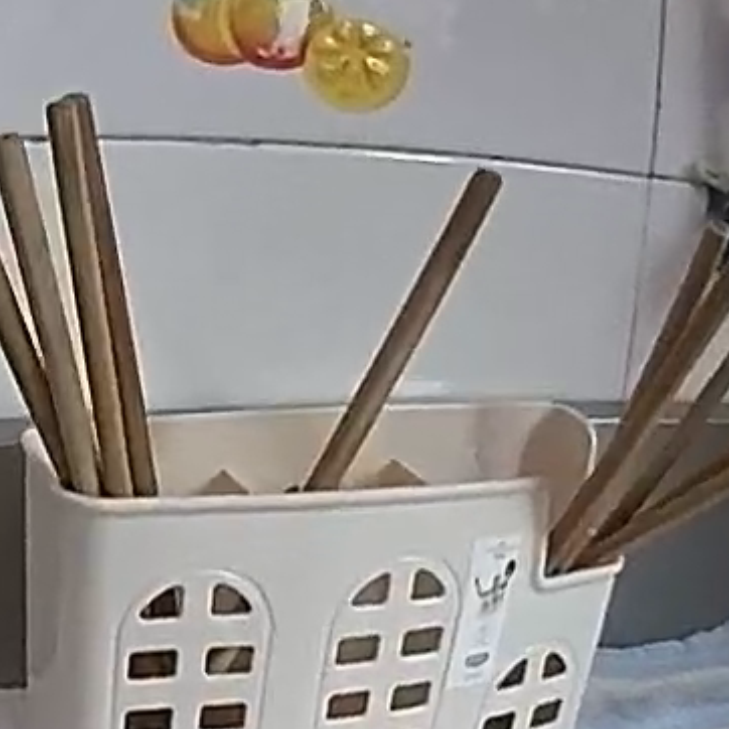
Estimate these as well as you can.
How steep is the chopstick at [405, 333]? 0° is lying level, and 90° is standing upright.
67 deg

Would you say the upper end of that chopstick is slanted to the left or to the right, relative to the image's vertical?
To the right

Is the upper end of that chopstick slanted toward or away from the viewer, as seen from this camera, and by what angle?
Toward the viewer by 5 deg

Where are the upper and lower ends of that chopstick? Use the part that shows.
[492, 168] and [314, 496]

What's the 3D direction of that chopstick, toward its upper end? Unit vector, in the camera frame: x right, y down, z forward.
(0.48, -0.87, -0.13)

